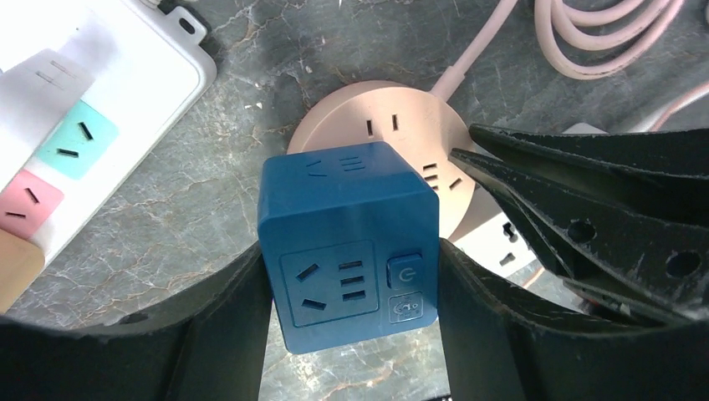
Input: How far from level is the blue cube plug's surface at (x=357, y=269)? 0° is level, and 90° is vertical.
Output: 4 degrees
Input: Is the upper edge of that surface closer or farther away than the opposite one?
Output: Closer
